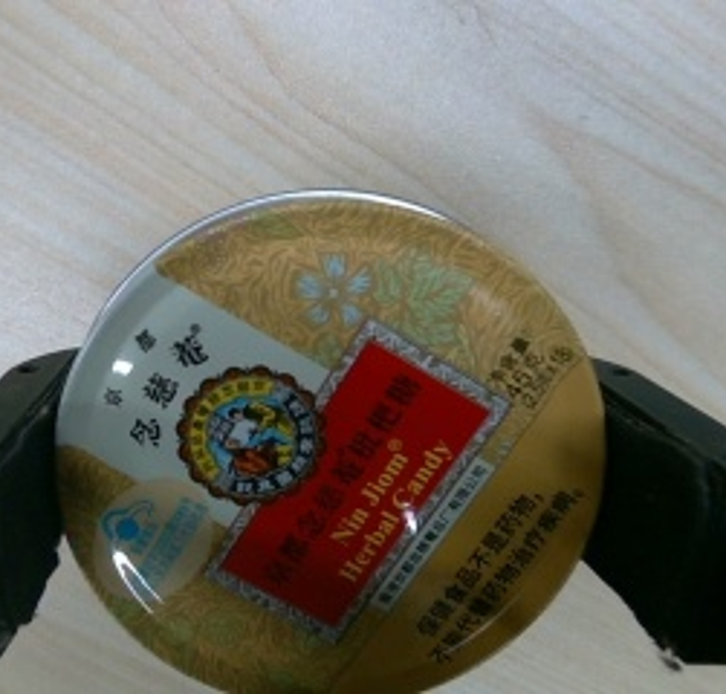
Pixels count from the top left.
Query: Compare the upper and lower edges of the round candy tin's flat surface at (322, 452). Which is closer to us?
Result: upper
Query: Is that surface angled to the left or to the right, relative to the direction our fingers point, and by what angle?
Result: 0°
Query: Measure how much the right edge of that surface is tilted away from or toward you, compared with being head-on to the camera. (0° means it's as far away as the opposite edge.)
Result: away by 6°
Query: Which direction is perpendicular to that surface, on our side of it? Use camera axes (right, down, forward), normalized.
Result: x=0.17, y=0.21, z=-0.96
